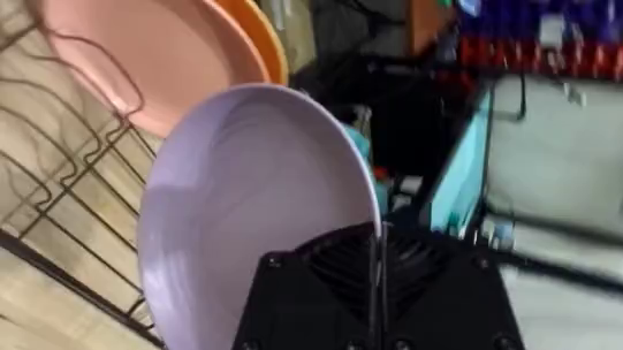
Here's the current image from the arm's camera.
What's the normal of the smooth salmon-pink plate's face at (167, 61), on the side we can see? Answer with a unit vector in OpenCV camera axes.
[-0.14, 0.75, -0.65]
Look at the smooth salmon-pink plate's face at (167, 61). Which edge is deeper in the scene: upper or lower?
Lower.
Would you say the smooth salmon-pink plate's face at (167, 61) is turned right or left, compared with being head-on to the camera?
Left.
